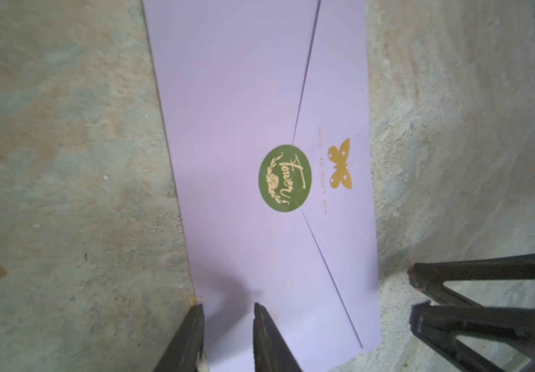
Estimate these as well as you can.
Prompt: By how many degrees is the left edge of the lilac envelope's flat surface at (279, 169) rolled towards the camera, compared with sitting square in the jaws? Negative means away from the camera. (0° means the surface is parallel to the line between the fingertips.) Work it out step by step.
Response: Normal (right, down, forward): (0.48, 0.08, -0.87)
Line between the fingertips: (0.98, 0.00, 0.18)
Result: 19

